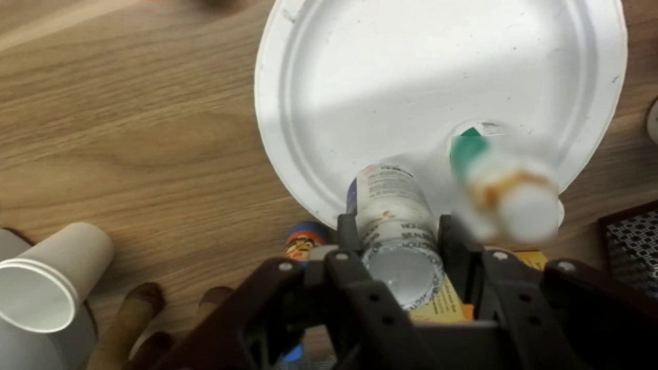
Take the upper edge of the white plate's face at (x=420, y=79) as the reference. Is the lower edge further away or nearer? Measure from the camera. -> Further away
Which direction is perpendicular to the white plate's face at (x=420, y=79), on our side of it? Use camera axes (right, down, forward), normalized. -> x=-0.06, y=0.43, z=-0.90
